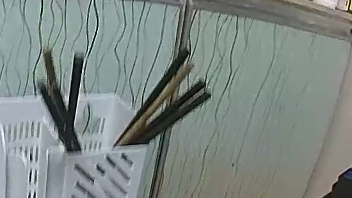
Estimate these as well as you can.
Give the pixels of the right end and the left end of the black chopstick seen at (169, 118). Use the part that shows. (209, 90) and (130, 146)
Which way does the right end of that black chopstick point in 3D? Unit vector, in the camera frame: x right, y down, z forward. x=0.77, y=-0.56, z=-0.30
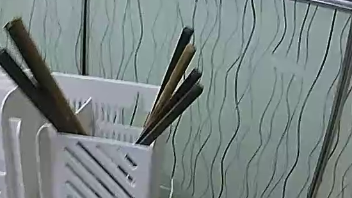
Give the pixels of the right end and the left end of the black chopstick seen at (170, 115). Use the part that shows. (201, 86) and (139, 145)
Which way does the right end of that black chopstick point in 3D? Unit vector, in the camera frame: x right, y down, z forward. x=0.46, y=-0.46, z=-0.76
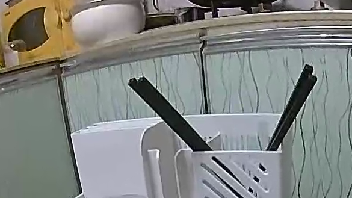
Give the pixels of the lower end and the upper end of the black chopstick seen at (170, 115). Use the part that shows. (207, 153) and (132, 77)
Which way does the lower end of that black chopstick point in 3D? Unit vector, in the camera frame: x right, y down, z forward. x=0.65, y=0.71, z=0.27
